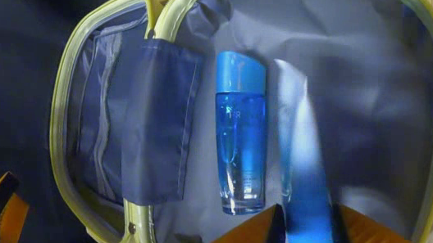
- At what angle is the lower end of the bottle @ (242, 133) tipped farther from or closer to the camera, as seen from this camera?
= farther from the camera by 5 degrees
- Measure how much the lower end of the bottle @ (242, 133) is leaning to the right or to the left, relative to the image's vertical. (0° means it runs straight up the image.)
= 0 degrees
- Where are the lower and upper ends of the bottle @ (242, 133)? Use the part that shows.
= (244, 214) and (243, 52)
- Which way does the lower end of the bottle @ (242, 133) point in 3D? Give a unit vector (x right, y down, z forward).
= (-0.01, 1.00, 0.03)
